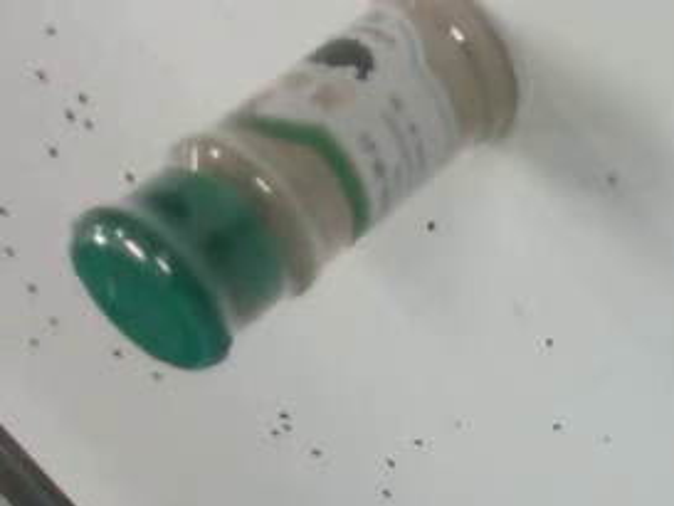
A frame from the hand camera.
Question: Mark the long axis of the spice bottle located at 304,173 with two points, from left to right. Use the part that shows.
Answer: 115,324 and 489,25

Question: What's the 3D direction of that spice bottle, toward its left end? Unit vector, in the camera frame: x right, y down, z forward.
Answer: (-0.64, 0.57, -0.52)

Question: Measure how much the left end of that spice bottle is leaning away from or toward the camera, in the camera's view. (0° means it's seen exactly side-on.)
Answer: 33 deg toward

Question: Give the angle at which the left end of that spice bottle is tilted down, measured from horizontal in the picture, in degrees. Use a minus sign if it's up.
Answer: 39

